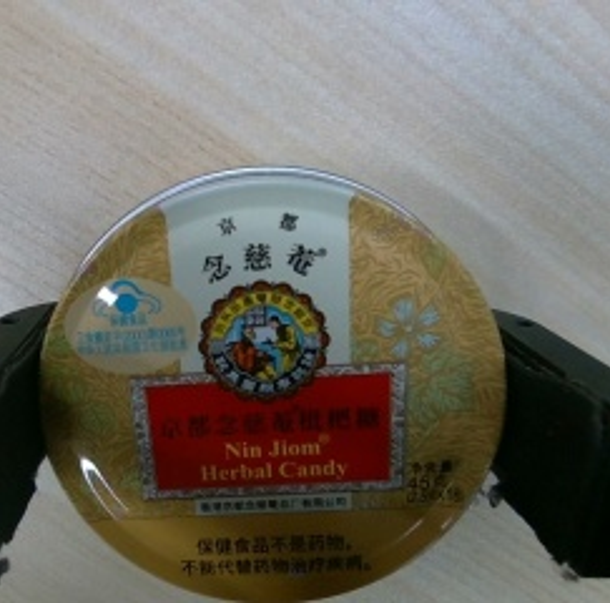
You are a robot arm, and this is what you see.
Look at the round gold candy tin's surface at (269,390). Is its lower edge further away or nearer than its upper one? further away
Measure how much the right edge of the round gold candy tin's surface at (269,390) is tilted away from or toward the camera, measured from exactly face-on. 4 degrees away from the camera
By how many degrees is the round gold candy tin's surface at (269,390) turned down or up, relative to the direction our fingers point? 5 degrees up
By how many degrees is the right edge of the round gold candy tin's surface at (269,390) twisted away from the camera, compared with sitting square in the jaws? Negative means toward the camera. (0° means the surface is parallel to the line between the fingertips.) -2
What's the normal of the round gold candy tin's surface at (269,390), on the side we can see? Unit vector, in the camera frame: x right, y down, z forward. (0.14, 0.22, -0.97)
